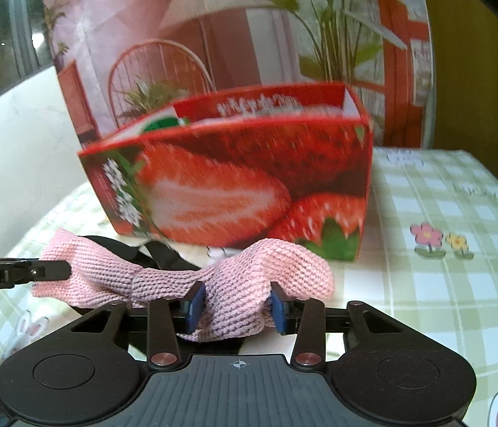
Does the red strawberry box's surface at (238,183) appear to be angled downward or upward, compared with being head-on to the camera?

Downward

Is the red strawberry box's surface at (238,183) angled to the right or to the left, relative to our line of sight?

To the left

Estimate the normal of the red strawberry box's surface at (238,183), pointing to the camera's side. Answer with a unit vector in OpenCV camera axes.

x=-0.31, y=0.59, z=-0.74

